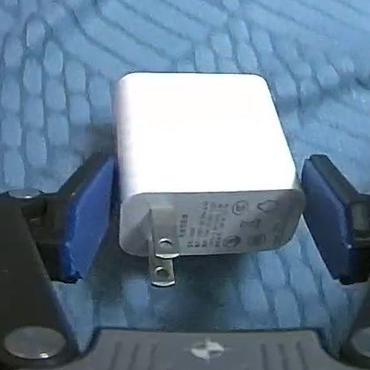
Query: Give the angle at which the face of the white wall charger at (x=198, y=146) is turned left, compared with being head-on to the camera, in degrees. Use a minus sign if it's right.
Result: -7
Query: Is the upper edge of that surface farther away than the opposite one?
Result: Yes.
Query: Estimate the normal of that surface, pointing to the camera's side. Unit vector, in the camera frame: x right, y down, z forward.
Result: [0.07, -0.62, -0.78]
